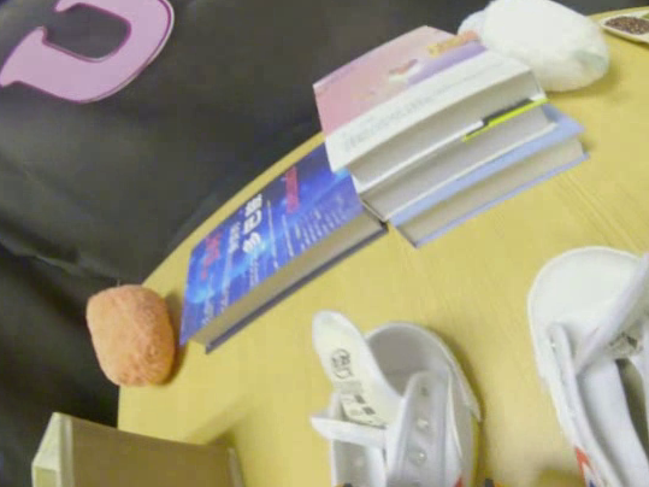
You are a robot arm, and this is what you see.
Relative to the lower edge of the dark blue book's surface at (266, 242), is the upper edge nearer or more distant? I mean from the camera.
More distant
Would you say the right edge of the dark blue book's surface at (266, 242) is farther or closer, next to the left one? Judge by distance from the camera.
Closer
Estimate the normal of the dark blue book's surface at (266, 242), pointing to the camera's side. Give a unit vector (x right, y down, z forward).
x=-0.64, y=-0.52, z=-0.56
